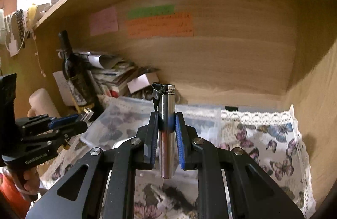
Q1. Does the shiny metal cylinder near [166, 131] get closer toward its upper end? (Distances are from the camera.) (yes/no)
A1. Yes.

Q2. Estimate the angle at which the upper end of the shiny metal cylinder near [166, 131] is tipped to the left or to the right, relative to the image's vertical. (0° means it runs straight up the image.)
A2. 0°.

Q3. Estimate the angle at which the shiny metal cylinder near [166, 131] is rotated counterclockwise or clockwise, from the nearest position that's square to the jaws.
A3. 0°.

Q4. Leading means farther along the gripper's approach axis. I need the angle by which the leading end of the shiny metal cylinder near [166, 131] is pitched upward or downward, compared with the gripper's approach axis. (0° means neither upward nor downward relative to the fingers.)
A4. Up by 69°.

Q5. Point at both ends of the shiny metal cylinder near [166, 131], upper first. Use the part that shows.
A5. [166, 84] and [166, 179]

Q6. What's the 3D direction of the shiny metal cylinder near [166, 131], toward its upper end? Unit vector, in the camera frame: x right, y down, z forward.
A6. x=-0.01, y=-1.00, z=-0.08

